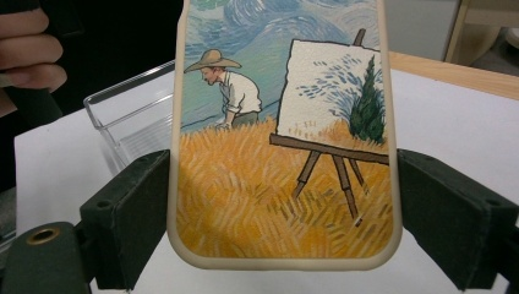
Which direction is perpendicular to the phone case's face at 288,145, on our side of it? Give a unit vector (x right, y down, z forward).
x=0.02, y=-0.13, z=-0.99

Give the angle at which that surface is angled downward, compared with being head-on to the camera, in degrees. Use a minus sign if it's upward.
-8

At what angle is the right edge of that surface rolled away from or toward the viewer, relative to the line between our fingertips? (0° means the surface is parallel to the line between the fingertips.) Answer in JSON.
{"direction": "none", "degrees": 0}

